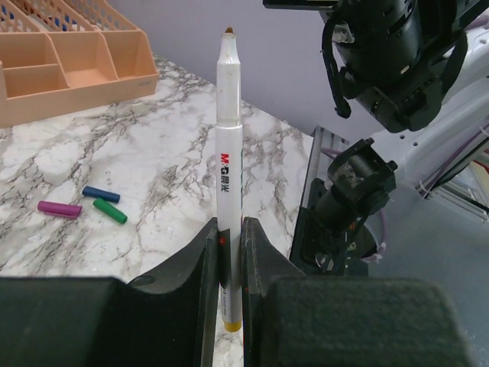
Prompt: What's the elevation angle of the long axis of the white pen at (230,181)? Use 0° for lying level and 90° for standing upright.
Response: 58°

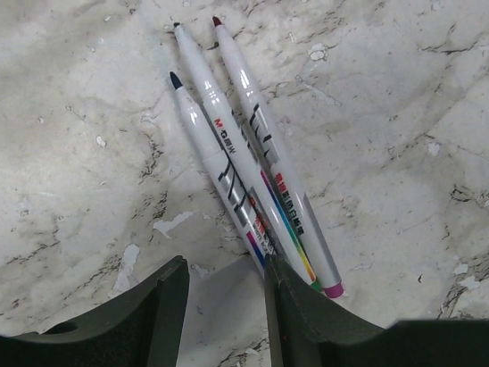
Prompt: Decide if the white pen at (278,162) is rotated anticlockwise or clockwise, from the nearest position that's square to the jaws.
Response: Anticlockwise

